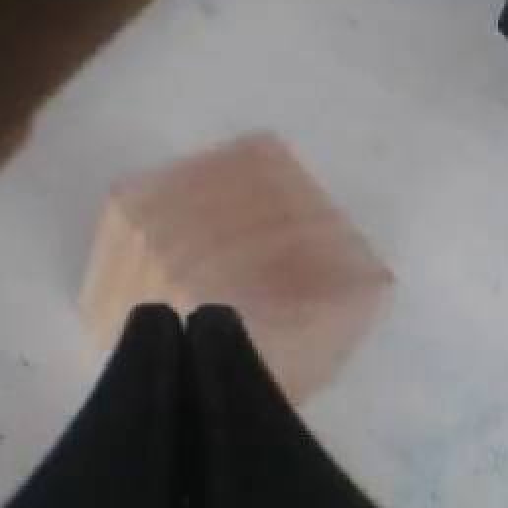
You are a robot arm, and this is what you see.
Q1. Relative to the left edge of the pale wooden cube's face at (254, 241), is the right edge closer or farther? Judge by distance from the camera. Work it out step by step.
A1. Normal (right, down, forward): (0.26, -0.57, -0.78)
Result: farther

